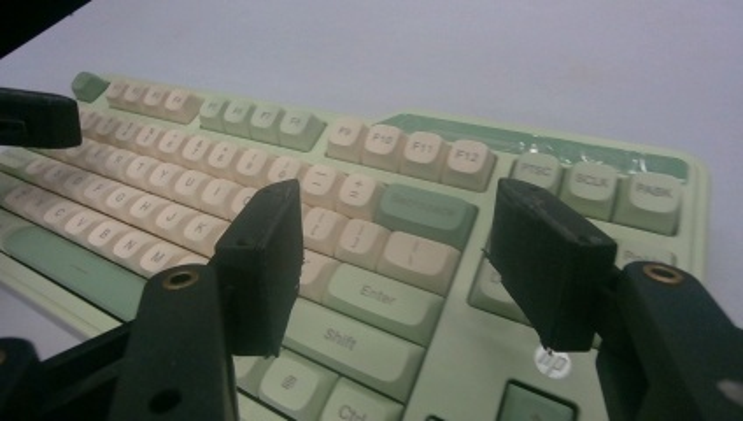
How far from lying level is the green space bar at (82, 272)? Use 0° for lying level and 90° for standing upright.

0°.

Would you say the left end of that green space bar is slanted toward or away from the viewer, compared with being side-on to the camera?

Away from the viewer.

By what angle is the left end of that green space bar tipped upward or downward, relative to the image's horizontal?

30° upward.

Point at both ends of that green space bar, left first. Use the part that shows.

(12, 232) and (142, 306)

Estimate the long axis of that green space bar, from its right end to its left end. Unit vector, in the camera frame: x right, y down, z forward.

[-0.88, -0.27, 0.40]

